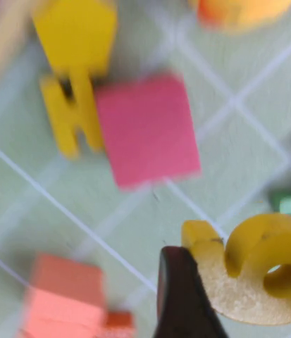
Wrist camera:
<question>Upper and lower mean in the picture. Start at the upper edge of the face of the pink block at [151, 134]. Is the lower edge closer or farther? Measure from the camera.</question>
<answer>Farther</answer>
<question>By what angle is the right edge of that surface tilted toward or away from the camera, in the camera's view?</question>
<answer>Away from the camera by 4°</answer>
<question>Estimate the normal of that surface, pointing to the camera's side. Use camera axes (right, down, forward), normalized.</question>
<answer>[0.06, 0.28, -0.96]</answer>
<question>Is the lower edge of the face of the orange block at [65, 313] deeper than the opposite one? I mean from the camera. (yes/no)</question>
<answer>Yes</answer>
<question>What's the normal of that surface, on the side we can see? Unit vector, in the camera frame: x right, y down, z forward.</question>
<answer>[0.10, 0.30, -0.95]</answer>
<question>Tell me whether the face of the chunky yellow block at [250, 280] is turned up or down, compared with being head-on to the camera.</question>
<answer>Down</answer>
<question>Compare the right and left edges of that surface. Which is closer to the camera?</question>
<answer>The left edge</answer>
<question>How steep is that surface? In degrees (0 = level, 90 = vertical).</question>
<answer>7°</answer>
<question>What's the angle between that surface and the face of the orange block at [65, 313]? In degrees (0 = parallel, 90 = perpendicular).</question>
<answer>5°</answer>
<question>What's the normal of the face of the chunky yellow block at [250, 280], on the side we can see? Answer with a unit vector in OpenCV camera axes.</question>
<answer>[0.10, 0.21, -0.97]</answer>
